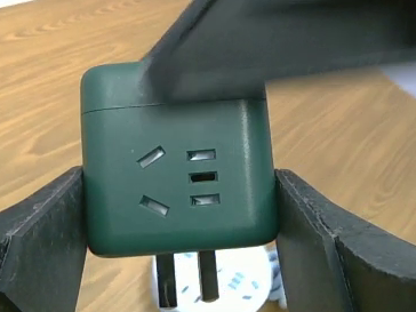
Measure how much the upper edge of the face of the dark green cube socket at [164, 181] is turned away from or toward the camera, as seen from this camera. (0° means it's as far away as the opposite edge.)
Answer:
Away by 1°
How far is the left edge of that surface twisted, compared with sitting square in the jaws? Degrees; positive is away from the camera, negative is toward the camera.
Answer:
1
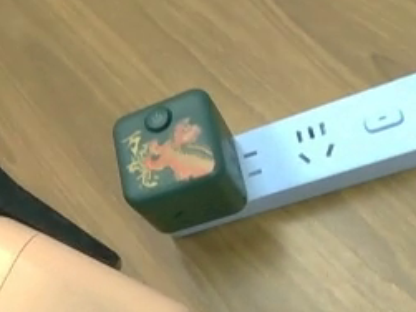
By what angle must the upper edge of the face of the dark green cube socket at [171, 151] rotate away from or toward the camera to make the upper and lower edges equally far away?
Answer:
Turn it toward the camera by 25°
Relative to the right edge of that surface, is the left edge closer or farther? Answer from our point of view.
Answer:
Farther
